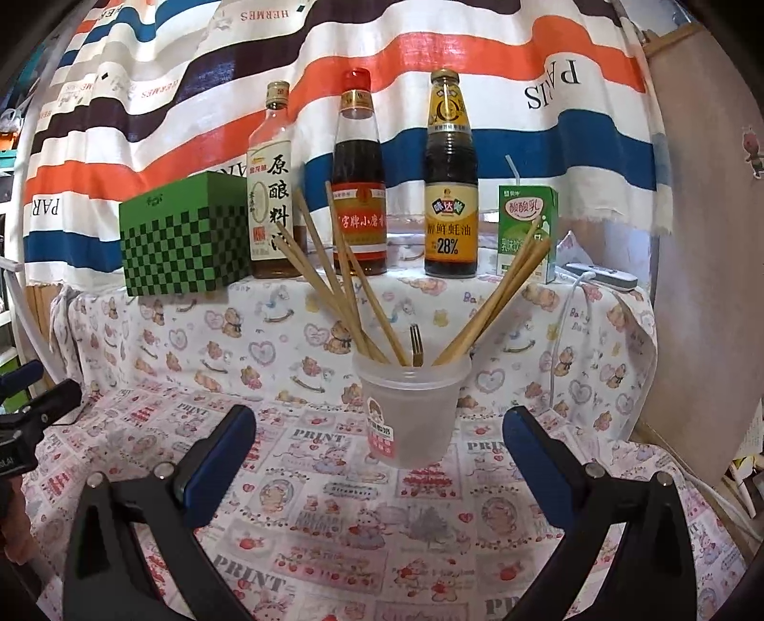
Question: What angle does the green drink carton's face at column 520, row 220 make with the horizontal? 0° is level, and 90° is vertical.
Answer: 88 degrees.

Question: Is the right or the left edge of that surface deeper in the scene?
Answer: Left.

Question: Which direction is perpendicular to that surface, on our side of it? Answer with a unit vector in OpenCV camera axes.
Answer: (-0.70, 0.22, -0.68)

